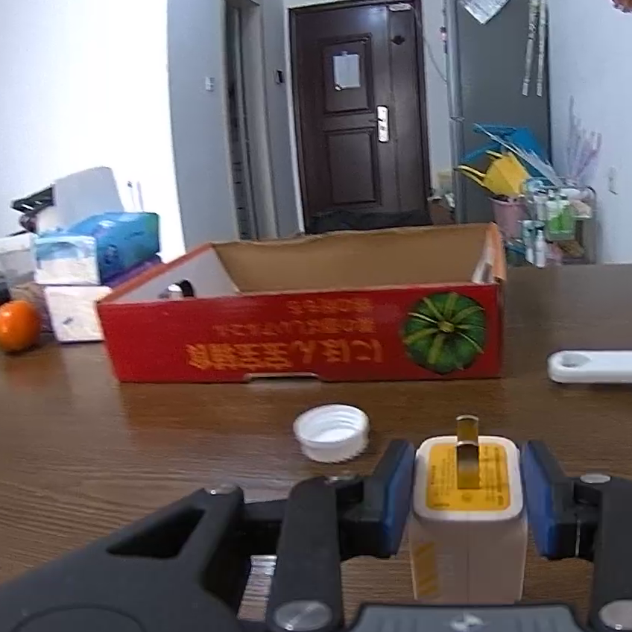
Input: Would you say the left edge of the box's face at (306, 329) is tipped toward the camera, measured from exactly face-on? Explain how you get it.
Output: Normal (right, down, forward): [-0.27, 0.37, -0.89]
Result: nope
